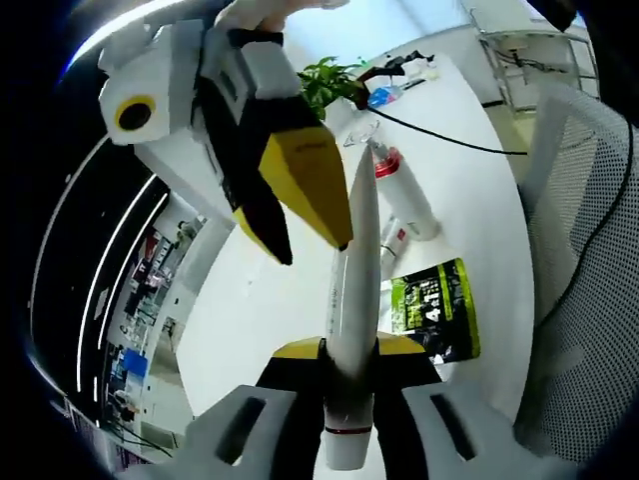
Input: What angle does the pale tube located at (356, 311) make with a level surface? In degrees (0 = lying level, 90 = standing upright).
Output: 16°
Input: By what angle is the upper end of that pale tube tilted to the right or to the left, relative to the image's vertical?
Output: right by 5°
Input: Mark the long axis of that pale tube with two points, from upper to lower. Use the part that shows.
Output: (365, 146) and (338, 469)
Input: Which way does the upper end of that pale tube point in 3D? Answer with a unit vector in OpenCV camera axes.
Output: x=0.12, y=-0.94, z=0.31
